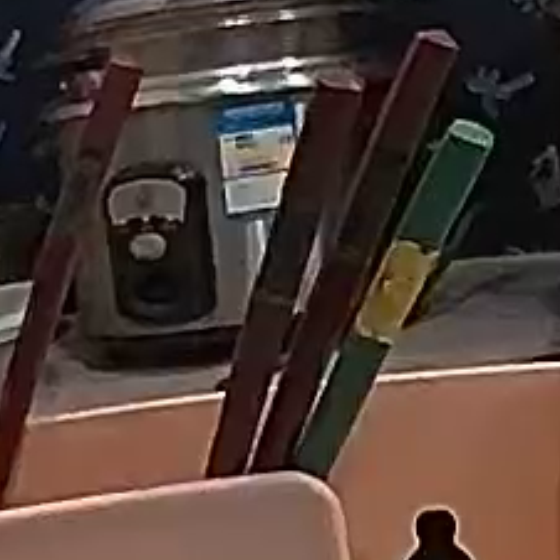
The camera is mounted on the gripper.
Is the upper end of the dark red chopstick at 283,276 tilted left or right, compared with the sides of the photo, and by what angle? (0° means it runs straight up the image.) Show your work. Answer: Ends: upper 350,78; lower 222,478
Result: 18 deg right.
